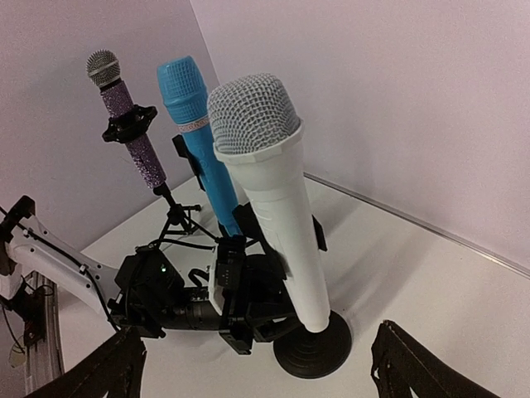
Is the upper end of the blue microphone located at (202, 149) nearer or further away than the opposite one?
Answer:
Nearer.
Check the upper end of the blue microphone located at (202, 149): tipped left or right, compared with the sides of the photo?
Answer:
Left.
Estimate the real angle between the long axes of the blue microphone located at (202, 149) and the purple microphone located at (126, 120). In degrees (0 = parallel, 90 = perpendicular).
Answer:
2°.
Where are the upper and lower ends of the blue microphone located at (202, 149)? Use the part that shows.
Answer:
(171, 61) and (237, 235)
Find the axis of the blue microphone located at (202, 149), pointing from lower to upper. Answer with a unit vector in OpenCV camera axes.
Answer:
(-0.21, -0.75, -0.62)
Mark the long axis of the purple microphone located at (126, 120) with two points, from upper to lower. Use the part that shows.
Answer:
(96, 51) and (160, 187)
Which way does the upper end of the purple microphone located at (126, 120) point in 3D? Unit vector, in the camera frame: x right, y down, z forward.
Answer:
(-0.24, -0.76, -0.61)
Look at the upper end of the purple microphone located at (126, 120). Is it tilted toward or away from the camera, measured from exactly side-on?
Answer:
Toward.
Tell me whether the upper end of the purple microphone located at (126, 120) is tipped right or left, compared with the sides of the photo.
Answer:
Left.
